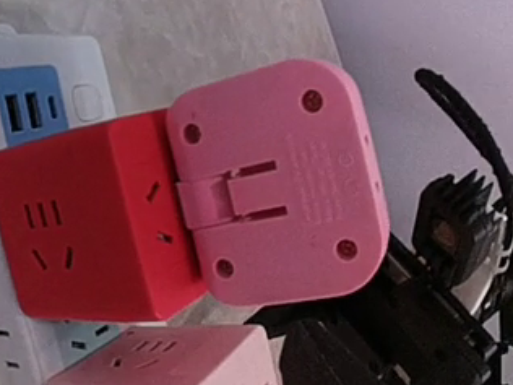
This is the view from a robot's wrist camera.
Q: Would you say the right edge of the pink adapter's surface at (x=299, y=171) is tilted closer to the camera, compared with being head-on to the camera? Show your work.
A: Normal (right, down, forward): [-0.32, 0.23, -0.92]
Result: Yes
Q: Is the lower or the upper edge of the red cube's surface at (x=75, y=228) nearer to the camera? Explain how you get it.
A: Normal (right, down, forward): [-0.42, 0.23, -0.88]
Result: Upper
